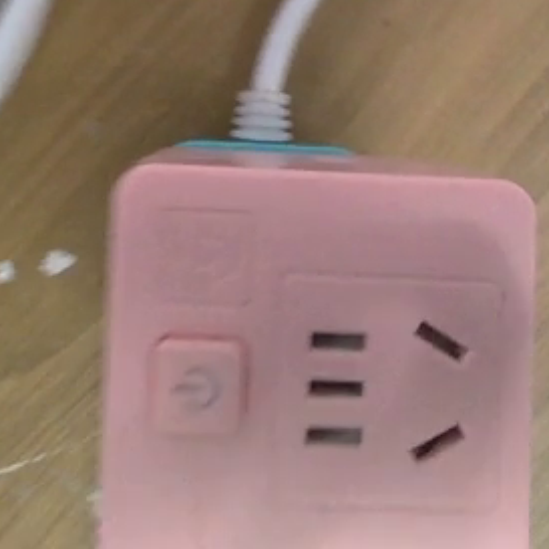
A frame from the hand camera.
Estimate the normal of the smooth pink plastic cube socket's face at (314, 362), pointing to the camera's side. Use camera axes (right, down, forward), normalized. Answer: x=0.08, y=0.19, z=-0.98
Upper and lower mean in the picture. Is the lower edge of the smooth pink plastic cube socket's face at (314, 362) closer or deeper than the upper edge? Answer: Deeper
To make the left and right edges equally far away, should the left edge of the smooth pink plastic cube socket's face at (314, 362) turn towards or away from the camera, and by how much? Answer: Turn it 8 deg away from the camera
